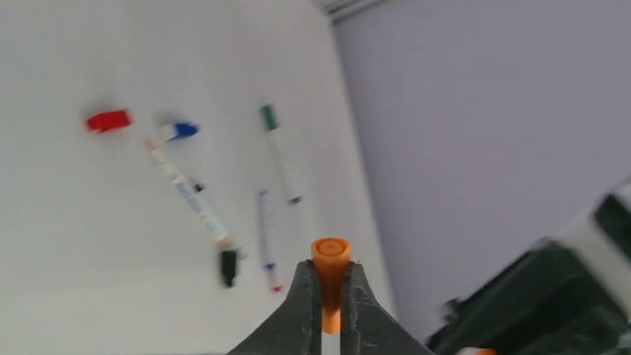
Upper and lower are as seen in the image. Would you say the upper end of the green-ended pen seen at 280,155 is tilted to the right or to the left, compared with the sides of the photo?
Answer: Left
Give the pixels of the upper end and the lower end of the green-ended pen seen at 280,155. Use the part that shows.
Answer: 265,105 and 295,204
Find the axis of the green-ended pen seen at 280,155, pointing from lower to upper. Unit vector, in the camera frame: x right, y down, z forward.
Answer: [-0.28, -0.96, -0.03]
